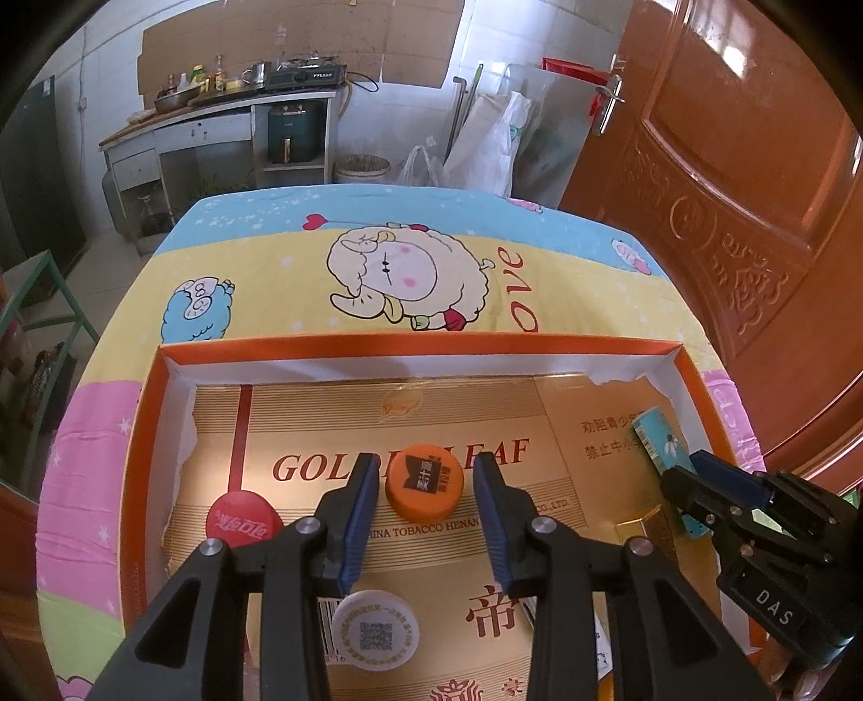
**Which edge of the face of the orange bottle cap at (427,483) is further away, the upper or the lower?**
upper

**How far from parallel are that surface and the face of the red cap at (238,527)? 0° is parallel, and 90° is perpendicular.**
3 degrees

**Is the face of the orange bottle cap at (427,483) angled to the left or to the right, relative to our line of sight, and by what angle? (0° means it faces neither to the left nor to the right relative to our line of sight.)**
right by 5 degrees

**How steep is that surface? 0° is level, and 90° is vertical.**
3 degrees

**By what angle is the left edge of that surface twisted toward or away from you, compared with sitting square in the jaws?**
toward by 4 degrees

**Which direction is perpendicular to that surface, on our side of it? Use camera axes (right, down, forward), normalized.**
x=0.10, y=-0.65, z=-0.76

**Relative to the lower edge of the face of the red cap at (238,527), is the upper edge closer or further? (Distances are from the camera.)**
further

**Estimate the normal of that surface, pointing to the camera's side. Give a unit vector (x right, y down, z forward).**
x=0.16, y=-0.65, z=-0.74

